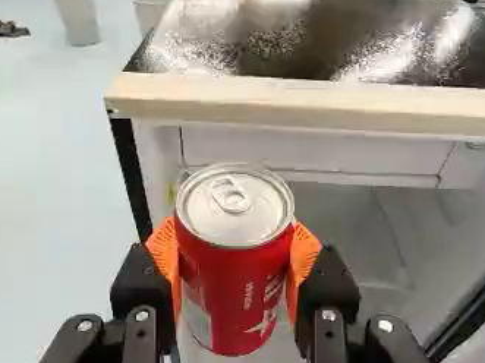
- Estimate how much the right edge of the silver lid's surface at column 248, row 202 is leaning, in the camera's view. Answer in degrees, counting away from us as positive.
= 1
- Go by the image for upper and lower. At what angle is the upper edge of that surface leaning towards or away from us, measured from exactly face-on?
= Away from us by 42°
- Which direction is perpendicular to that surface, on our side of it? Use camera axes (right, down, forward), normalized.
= (0.00, -0.72, -0.70)
